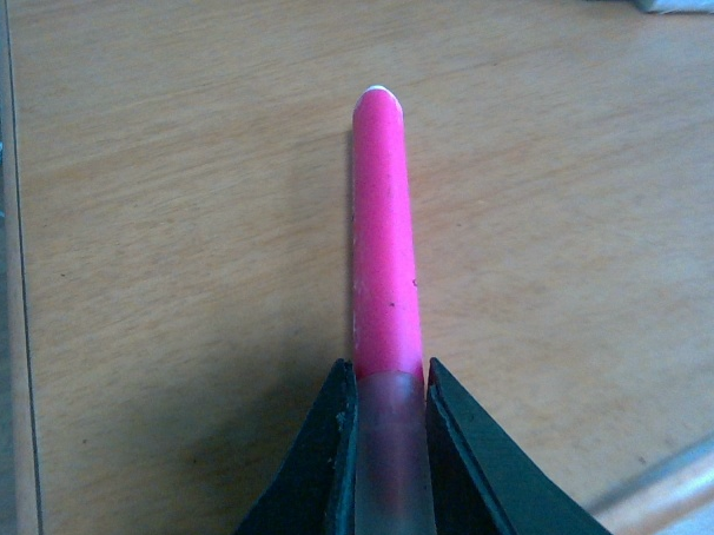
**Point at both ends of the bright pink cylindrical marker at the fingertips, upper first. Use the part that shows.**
[379, 86] and [387, 379]

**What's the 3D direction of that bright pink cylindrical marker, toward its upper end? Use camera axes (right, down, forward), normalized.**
x=0.01, y=-0.82, z=0.57

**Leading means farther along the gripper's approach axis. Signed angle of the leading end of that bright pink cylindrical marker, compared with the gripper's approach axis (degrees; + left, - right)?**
-1

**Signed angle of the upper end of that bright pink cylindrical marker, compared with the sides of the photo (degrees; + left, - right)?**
2

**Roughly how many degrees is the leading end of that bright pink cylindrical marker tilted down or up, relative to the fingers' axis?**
up by 28 deg

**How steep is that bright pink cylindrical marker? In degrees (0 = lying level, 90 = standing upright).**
2 deg

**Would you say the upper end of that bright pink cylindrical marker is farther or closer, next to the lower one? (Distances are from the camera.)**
farther

